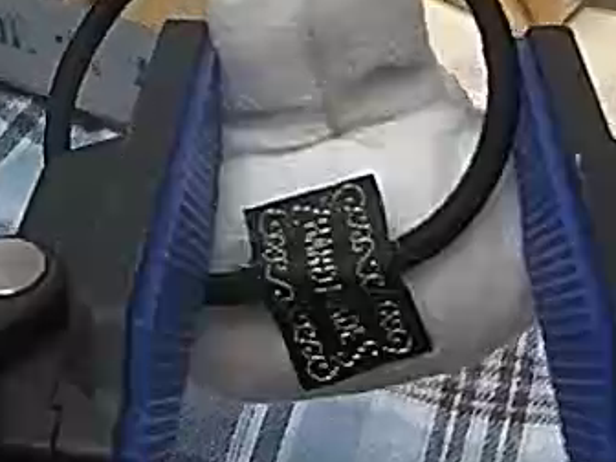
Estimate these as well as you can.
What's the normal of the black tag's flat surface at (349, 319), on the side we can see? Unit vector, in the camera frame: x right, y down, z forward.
x=-0.01, y=0.56, z=-0.83
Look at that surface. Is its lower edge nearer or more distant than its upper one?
more distant
